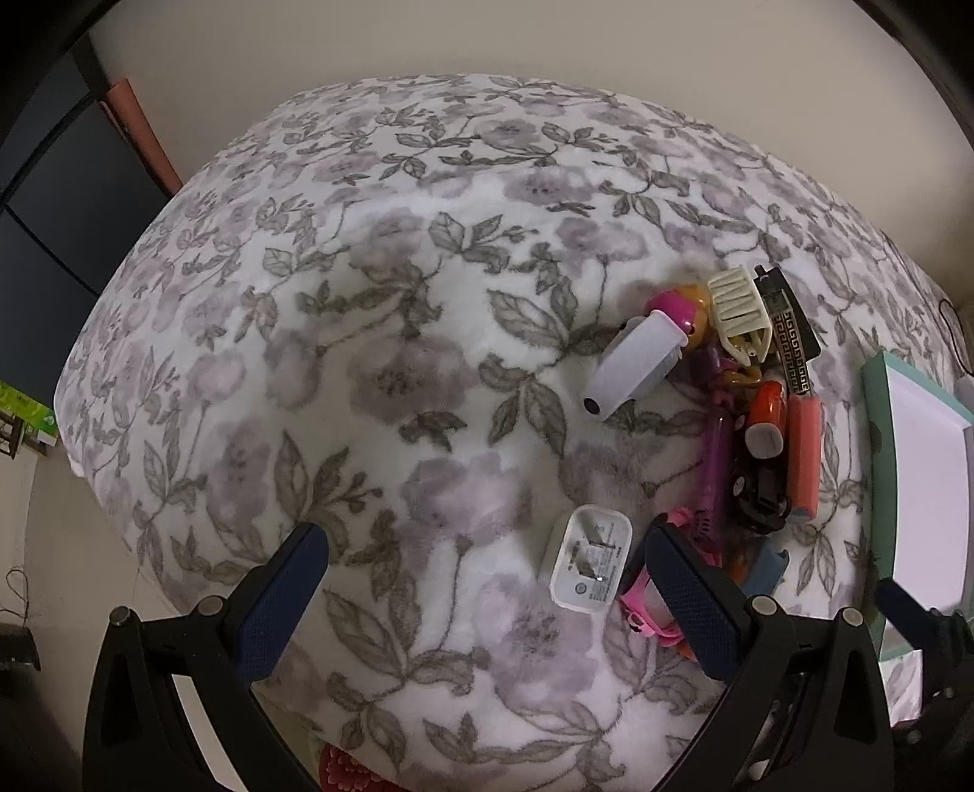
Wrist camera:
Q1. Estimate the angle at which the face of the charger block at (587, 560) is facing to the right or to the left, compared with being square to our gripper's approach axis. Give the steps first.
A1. Normal (right, down, forward): x=-0.03, y=-0.37, z=-0.93
Fingers: x=-0.01, y=-0.20, z=0.98
Result: 4 degrees to the left

